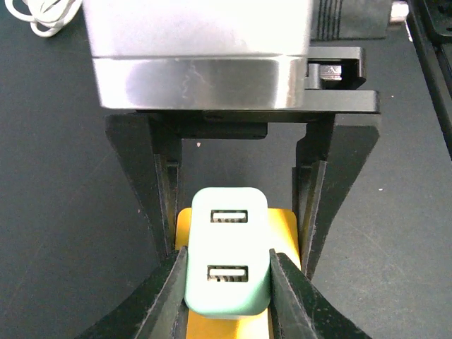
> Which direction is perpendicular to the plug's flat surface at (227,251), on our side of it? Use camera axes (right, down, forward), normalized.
[-0.04, -0.50, -0.86]
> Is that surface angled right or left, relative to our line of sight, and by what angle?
Left by 2 degrees.
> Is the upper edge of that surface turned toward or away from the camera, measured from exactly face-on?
Away from the camera.
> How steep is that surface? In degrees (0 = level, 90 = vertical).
2 degrees.
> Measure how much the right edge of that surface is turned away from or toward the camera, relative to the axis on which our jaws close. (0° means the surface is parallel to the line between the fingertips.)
Toward the camera by 2 degrees.
